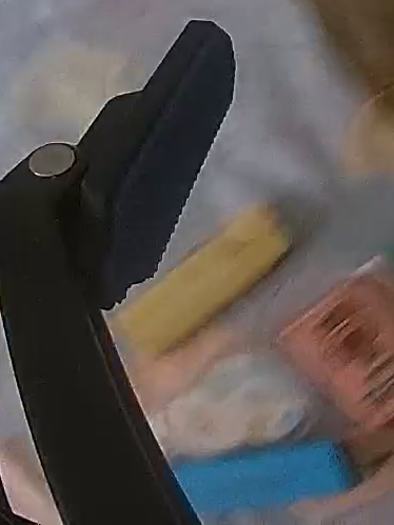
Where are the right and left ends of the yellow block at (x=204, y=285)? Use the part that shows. (x=284, y=219) and (x=122, y=347)
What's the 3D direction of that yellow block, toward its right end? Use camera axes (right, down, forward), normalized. x=0.76, y=-0.65, z=-0.06
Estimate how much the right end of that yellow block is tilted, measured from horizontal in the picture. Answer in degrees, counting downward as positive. -38
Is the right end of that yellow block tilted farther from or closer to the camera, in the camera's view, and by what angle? Closer by 4 degrees.
